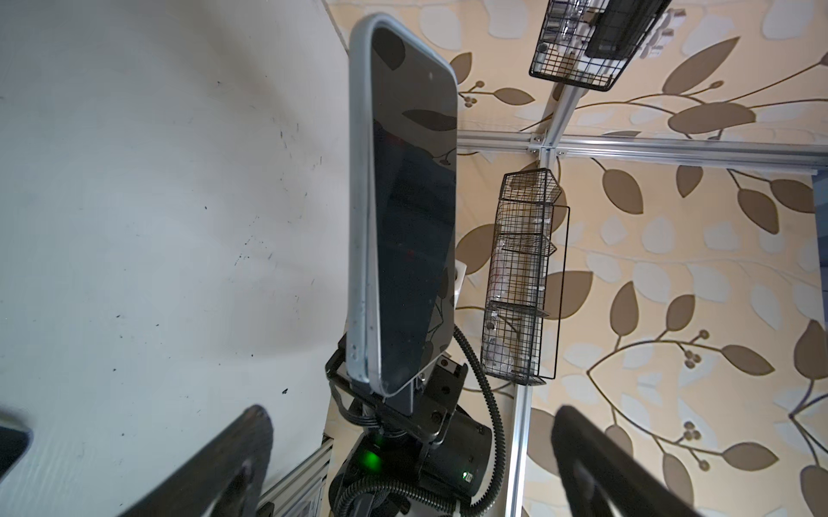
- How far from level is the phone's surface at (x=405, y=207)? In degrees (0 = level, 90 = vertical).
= 25°.
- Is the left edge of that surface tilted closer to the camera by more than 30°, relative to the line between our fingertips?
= Yes.
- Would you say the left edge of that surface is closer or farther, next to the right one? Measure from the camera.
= Closer.
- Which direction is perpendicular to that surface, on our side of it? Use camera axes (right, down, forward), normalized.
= (0.79, 0.10, -0.61)
